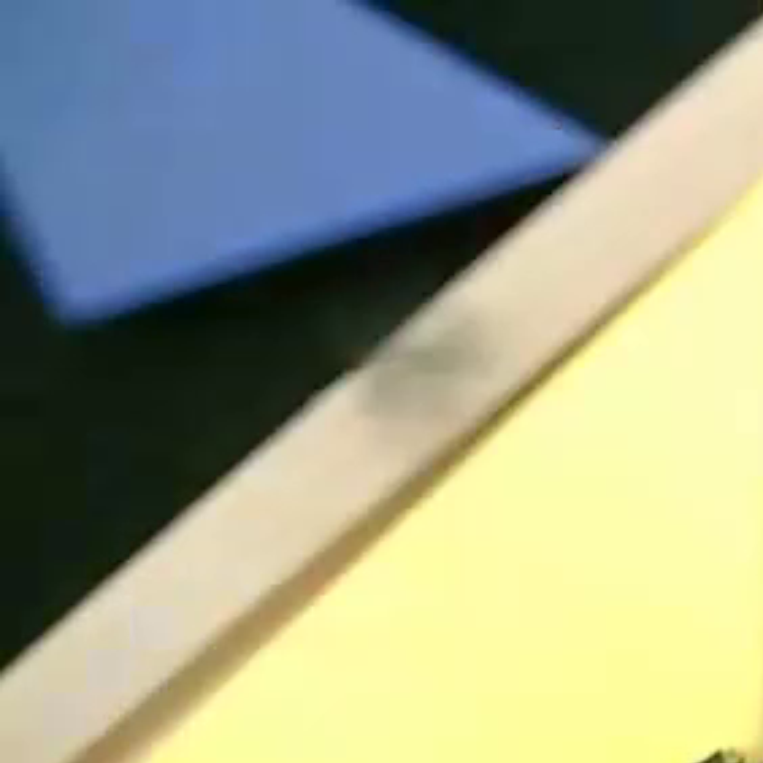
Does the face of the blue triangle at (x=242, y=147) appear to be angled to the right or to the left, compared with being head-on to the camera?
Left
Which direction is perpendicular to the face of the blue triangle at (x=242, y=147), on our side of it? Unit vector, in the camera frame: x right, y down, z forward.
x=-0.26, y=0.05, z=-0.96
